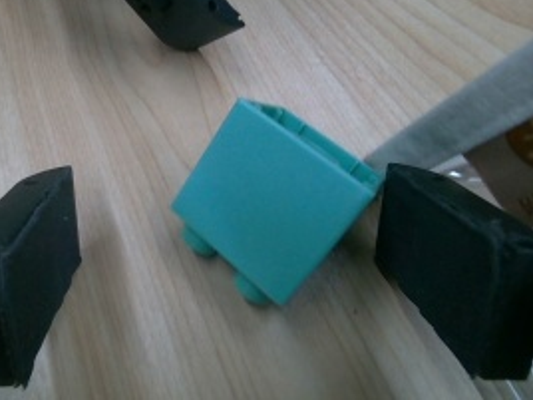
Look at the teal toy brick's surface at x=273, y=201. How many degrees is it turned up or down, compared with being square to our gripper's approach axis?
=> 18 deg up
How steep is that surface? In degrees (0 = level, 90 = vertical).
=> 40 deg
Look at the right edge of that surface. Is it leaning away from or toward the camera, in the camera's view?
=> toward
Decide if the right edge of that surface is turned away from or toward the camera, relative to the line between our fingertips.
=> toward
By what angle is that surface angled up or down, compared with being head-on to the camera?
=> 5 deg down
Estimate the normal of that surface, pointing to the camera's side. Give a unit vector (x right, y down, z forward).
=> (-0.31, 0.07, -0.95)
